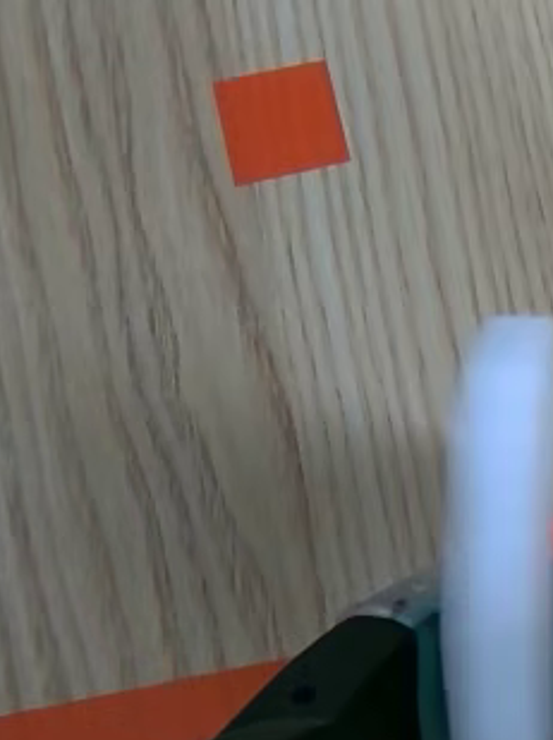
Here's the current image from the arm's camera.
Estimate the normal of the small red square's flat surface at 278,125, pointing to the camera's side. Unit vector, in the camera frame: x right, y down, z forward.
[-0.22, -0.36, -0.91]

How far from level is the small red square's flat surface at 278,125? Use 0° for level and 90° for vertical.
0°

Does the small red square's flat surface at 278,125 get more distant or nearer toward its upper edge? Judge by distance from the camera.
More distant

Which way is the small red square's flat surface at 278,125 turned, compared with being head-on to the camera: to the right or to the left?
To the left

